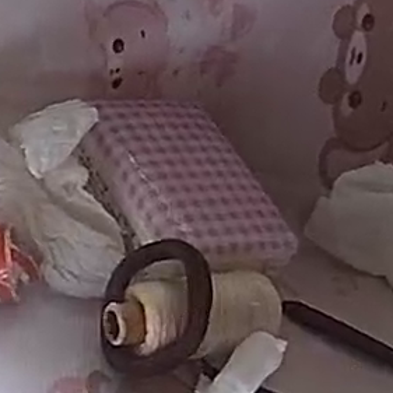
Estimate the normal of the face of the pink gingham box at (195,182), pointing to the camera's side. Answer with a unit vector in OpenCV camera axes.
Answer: [0.36, -0.72, -0.60]
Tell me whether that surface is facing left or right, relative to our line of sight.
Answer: Right
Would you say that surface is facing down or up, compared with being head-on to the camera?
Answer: Up
